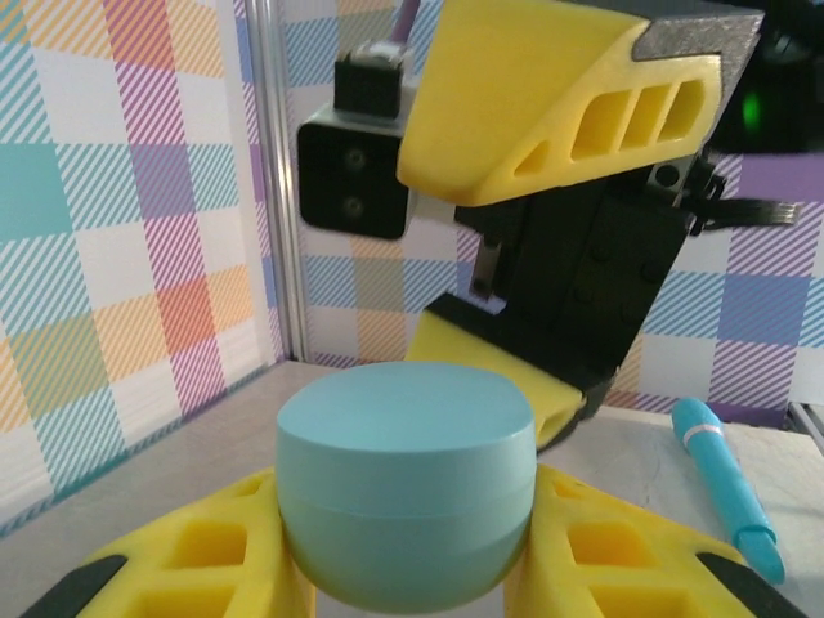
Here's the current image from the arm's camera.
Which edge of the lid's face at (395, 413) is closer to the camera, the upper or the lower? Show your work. Normal (right, down, forward): [-0.01, -0.98, -0.17]
Result: The lower edge.
